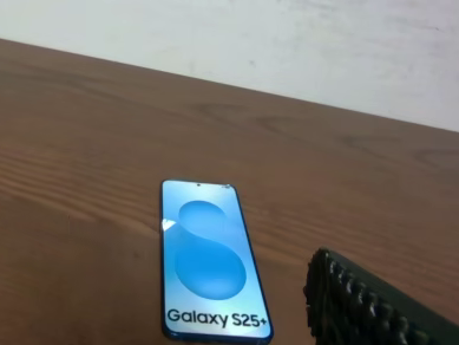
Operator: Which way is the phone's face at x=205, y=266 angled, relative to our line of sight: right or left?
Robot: right
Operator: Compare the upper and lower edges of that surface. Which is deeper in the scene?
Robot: upper
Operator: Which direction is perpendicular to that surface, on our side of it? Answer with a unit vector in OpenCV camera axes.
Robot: x=0.23, y=-0.78, z=-0.58
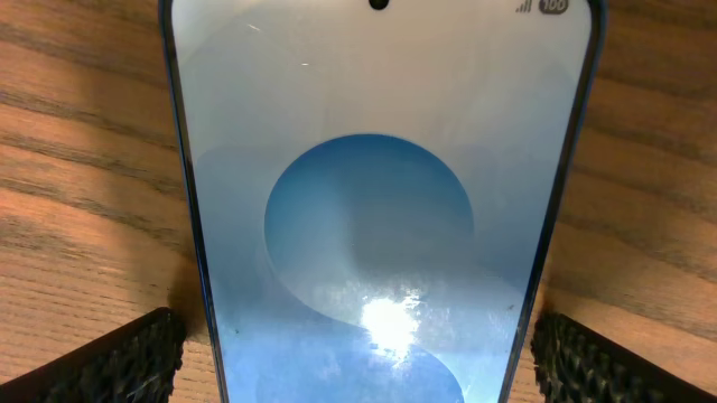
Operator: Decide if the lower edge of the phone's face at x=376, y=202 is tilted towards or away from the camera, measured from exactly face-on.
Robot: away
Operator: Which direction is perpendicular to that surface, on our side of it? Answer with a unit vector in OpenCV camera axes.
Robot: x=-0.04, y=0.36, z=-0.93
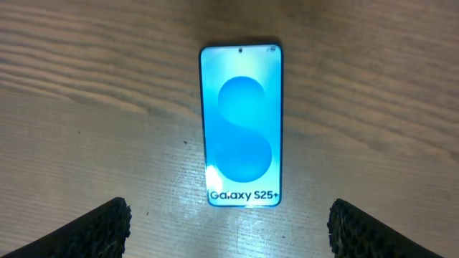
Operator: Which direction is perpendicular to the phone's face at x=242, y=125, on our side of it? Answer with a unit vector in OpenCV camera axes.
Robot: x=-0.05, y=0.22, z=-0.97
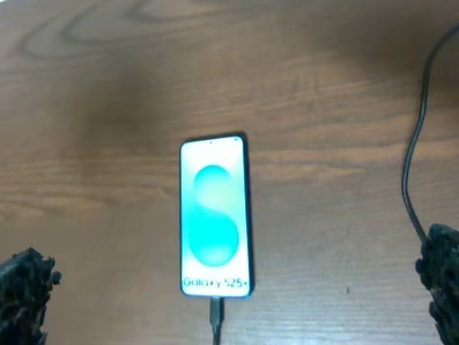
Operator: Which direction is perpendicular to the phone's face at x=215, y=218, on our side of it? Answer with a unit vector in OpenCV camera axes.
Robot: x=-0.35, y=-0.13, z=-0.93
